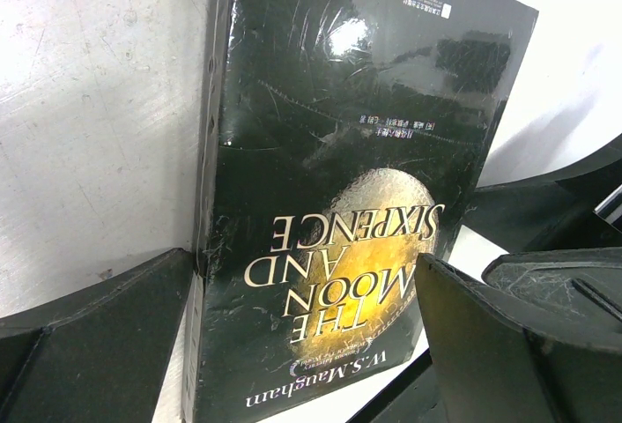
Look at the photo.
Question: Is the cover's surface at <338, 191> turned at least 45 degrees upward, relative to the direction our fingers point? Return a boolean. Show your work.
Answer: Normal (right, down, forward): x=0.51, y=0.40, z=-0.76
Fingers: x=0.02, y=-0.77, z=0.64
Result: false

